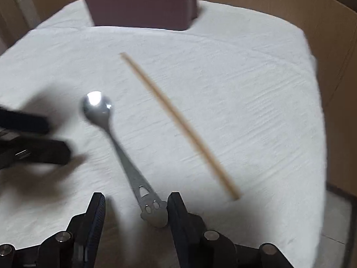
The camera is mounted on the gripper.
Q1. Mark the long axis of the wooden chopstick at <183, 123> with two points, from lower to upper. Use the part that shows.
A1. <238, 198> and <121, 53>

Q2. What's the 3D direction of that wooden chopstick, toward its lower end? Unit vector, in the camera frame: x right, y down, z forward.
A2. x=0.52, y=0.69, z=-0.51

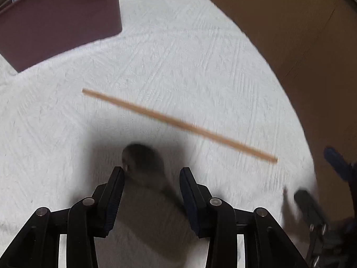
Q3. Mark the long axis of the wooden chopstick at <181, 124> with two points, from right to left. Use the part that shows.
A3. <277, 161> and <82, 90>

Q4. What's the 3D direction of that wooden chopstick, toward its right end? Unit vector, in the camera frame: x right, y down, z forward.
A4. x=0.94, y=0.34, z=0.02

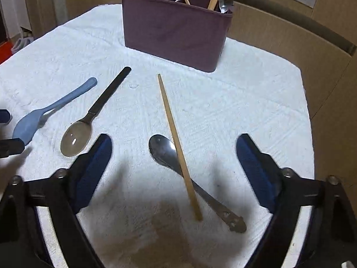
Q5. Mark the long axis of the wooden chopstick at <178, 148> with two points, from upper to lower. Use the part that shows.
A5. <158, 74> and <199, 221>

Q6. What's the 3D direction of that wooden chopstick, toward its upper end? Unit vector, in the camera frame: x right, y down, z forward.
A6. x=-0.24, y=-0.82, z=0.51

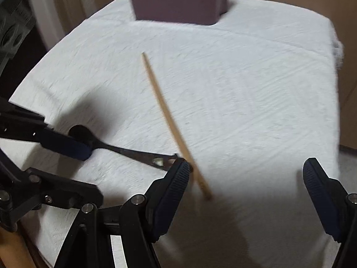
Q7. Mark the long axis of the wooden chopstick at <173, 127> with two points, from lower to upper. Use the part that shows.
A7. <211, 198> and <142, 52>

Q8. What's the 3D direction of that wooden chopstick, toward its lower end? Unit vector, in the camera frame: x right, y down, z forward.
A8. x=0.37, y=0.73, z=-0.57

